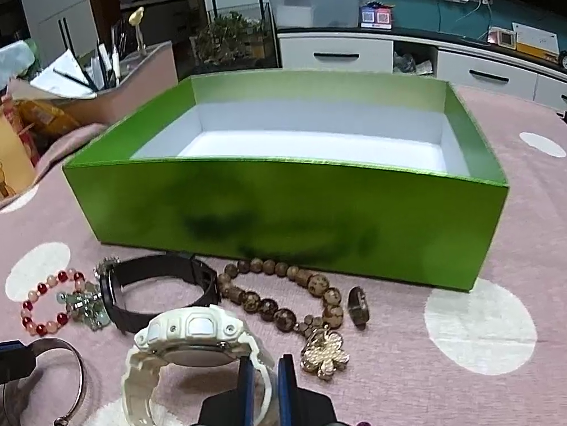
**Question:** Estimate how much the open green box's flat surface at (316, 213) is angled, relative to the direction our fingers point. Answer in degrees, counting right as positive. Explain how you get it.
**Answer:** Normal (right, down, forward): (-0.25, 0.59, -0.76)
Fingers: (-0.04, -0.07, 1.00)
Result: -20

